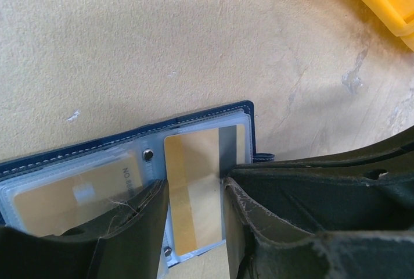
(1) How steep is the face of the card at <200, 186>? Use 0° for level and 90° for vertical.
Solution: 1 degree
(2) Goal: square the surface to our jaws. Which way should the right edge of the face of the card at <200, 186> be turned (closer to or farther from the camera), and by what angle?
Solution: turn it closer to the camera by 30 degrees
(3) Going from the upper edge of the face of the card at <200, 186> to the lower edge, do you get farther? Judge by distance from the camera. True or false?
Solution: true
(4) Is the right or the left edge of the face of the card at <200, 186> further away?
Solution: the right edge
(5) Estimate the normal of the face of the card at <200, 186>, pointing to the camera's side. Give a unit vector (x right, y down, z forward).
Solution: [0.50, 0.26, -0.82]
